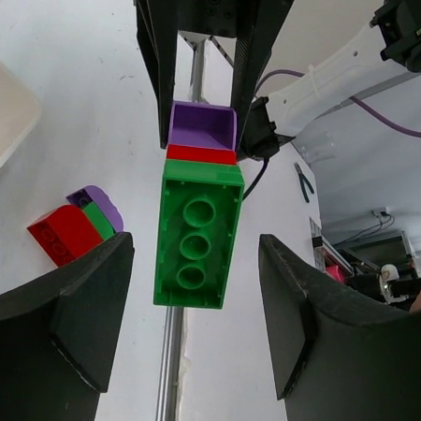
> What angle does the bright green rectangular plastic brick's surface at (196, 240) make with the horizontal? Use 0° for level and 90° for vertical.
71 degrees
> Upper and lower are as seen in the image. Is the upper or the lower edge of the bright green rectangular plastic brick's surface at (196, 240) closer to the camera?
the upper edge
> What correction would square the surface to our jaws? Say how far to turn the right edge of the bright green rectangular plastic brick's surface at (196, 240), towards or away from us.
turn it 1 degree towards us
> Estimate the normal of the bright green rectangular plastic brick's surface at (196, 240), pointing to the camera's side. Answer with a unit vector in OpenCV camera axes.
(0.02, 0.48, -0.88)
